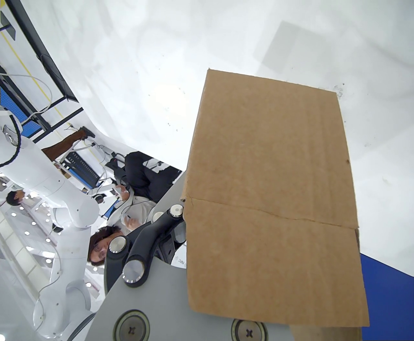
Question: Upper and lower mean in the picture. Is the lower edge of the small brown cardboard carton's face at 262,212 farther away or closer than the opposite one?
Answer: closer

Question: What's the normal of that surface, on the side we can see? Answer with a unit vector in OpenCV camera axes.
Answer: x=0.05, y=-0.40, z=-0.91

